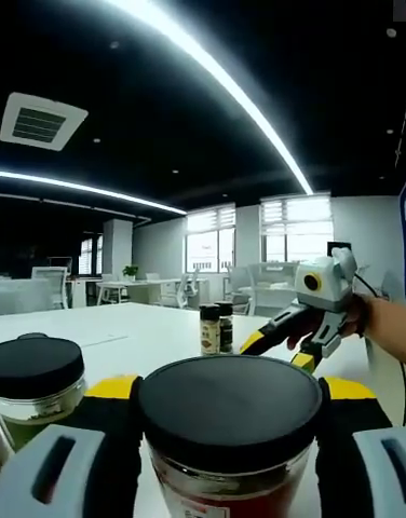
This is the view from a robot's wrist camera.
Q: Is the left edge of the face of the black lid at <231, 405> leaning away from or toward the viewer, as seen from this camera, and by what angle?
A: 1 deg away
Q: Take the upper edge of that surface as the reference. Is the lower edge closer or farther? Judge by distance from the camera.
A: Closer
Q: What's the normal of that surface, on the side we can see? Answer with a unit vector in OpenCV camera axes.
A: (-0.03, -1.00, -0.04)
